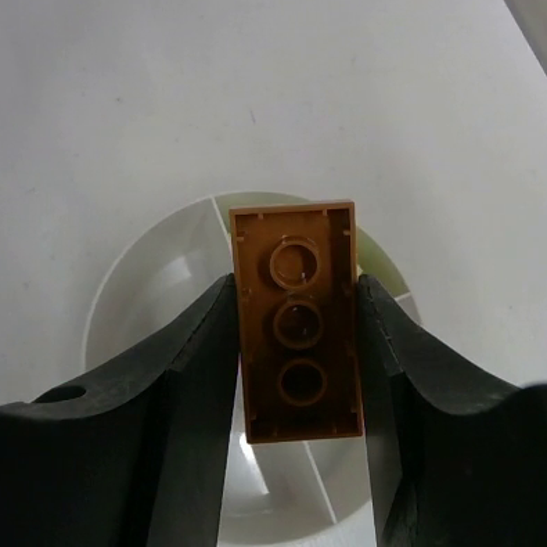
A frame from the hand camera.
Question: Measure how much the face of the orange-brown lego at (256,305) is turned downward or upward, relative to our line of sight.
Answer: Down by 13 degrees

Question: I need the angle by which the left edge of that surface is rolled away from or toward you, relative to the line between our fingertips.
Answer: Toward by 5 degrees

